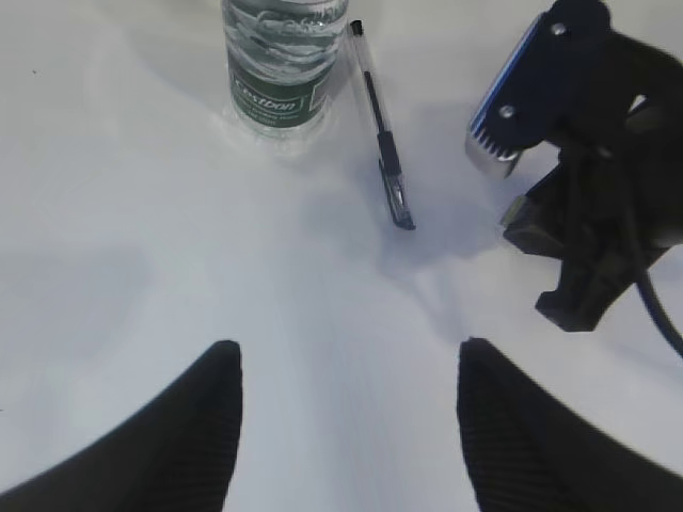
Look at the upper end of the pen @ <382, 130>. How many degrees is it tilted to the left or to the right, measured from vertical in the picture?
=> Left by 13°
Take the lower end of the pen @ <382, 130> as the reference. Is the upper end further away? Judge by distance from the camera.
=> Yep
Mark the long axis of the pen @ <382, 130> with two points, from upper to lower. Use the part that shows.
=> <356, 20> and <406, 231>
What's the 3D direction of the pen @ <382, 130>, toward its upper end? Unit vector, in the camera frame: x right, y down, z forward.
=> [-0.19, -0.96, 0.20]
